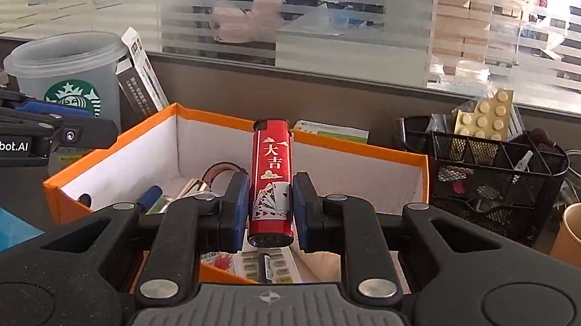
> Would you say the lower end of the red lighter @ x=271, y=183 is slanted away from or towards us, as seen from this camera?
towards us
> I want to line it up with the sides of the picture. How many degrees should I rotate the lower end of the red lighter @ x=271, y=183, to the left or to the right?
turn it 2 deg to the right
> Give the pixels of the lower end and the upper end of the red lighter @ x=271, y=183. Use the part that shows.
x=268, y=248 and x=273, y=119
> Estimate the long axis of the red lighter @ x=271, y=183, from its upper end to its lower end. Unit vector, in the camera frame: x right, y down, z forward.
x=0.02, y=0.61, z=-0.79
